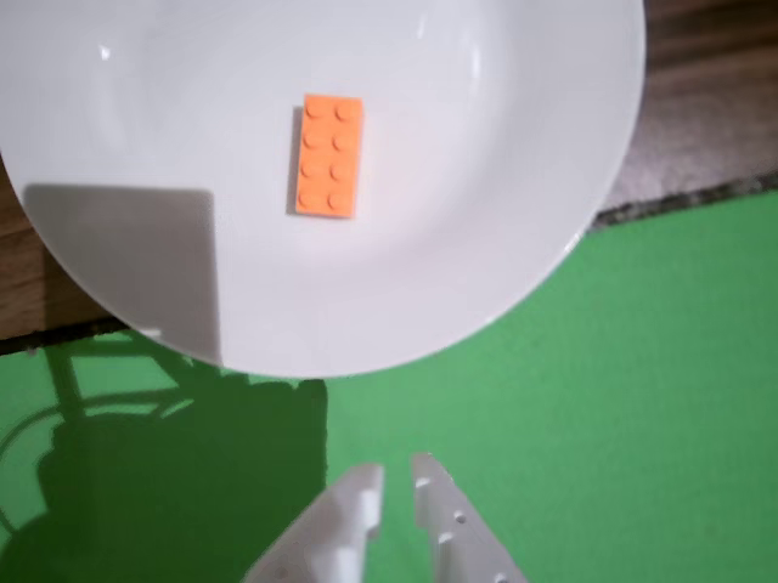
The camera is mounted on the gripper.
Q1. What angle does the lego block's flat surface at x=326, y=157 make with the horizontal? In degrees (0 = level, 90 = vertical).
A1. 8 degrees

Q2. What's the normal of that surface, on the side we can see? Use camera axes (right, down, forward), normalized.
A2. [0.11, 0.04, -0.99]

